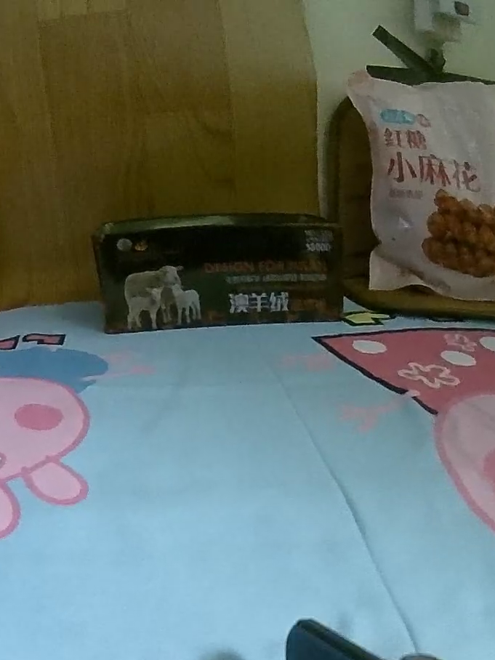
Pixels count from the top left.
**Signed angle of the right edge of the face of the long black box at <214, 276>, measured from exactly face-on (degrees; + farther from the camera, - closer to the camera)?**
8

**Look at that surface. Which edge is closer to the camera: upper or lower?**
the upper edge

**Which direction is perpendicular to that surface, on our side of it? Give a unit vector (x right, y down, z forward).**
[0.18, 0.27, -0.95]

